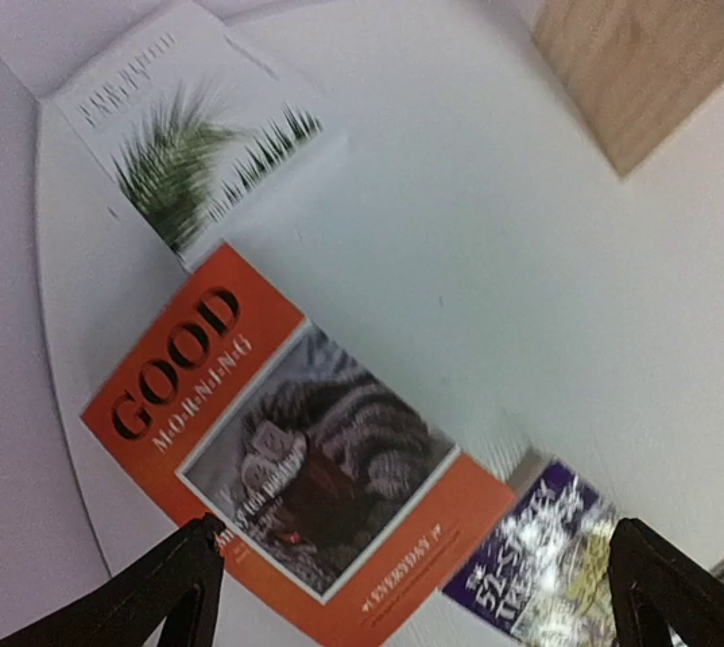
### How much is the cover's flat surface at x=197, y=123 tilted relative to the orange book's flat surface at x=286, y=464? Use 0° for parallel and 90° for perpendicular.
1 deg.

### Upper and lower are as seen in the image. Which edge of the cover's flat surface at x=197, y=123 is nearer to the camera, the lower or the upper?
Lower.

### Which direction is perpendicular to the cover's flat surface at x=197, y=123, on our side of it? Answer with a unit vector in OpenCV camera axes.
(-0.02, -0.19, -0.98)

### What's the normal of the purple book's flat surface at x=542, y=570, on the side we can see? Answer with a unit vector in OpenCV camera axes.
(-0.04, -0.21, -0.98)

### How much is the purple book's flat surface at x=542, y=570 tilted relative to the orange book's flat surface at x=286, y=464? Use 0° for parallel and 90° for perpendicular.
2 deg.

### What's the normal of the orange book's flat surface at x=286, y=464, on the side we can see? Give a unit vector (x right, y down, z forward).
(-0.03, -0.18, -0.98)

